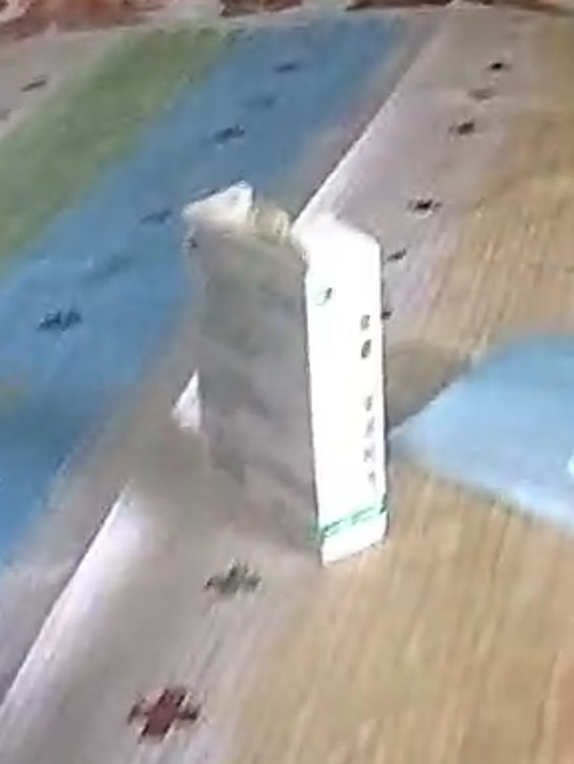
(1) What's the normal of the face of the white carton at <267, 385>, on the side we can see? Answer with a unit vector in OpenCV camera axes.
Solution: (-0.82, 0.31, -0.49)
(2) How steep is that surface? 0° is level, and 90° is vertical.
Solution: 85°.
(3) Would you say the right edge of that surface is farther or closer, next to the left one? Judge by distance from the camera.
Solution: Closer.
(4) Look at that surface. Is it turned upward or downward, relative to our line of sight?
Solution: Down.
